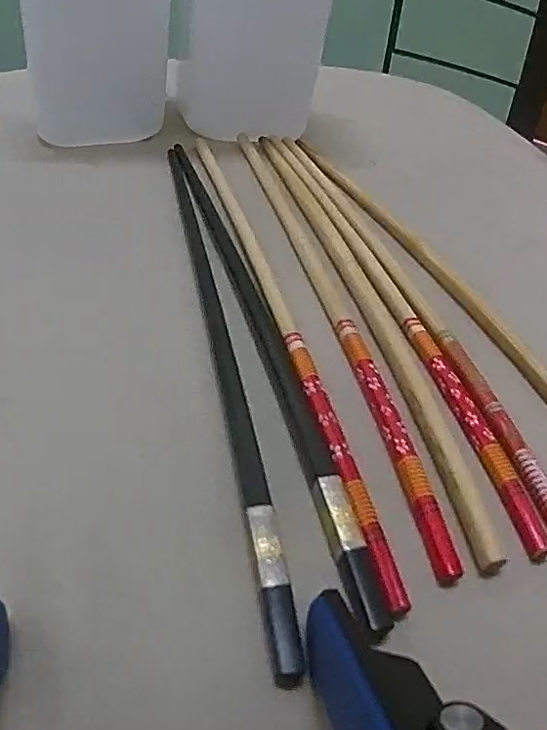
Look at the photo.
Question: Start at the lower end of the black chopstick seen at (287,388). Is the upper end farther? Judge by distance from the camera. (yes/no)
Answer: Yes

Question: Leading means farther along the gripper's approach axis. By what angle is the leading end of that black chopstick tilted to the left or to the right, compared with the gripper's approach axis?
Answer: To the left by 11 degrees

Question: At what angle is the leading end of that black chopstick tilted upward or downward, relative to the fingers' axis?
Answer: Upward by 37 degrees

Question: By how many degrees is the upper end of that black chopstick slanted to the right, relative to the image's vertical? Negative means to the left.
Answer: -22

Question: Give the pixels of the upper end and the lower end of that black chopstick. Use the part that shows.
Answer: (177,145) and (378,638)

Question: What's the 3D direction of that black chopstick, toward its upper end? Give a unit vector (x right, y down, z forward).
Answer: x=-0.28, y=-0.68, z=0.67

